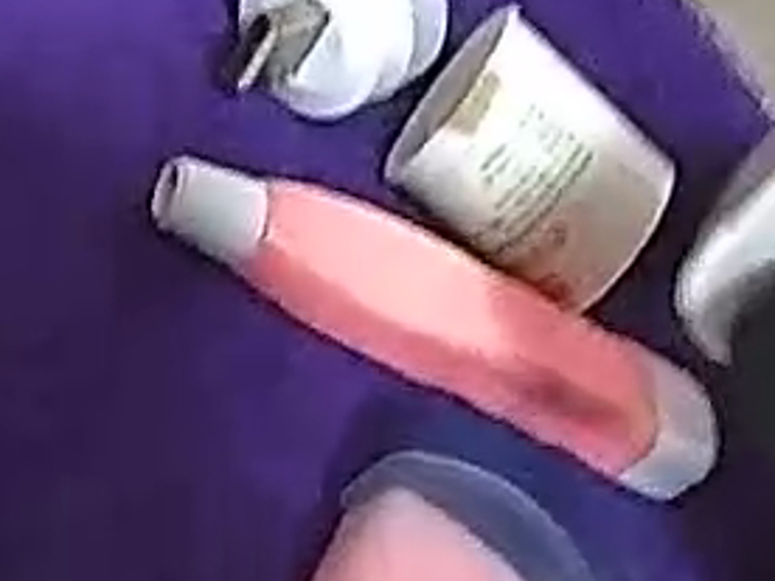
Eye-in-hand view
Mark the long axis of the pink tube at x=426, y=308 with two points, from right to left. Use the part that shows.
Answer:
x=681, y=448 and x=163, y=179
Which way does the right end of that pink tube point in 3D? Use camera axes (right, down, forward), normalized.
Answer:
[0.81, 0.38, 0.45]
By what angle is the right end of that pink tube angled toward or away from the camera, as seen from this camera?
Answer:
29 deg away from the camera
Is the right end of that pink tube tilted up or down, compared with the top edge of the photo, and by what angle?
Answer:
27 deg down
